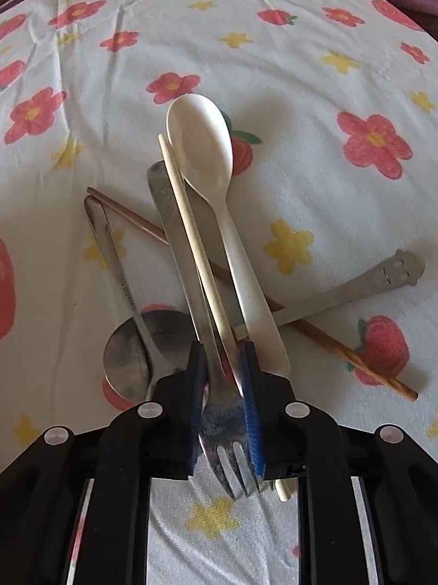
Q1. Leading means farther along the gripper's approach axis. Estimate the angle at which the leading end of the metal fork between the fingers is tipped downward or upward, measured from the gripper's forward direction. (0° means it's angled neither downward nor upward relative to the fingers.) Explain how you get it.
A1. Ends: upper (162, 161); lower (246, 495)
Axis, lower to upper (right, down, forward): (-0.25, -0.95, 0.19)
Fingers: (0.00, -0.32, 0.95)
Result: 60° upward

